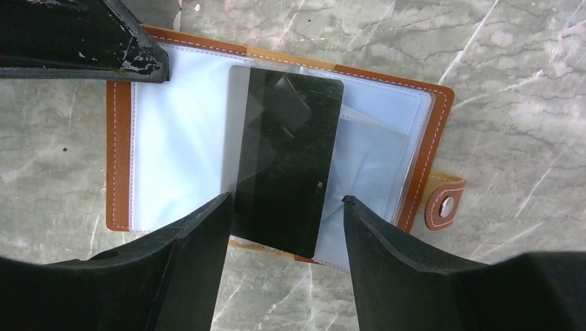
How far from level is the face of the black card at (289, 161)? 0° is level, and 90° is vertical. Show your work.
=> Normal (right, down, forward): [-0.20, 0.21, -0.96]
Up: [-0.03, 0.24, -0.97]
Result: 10°.
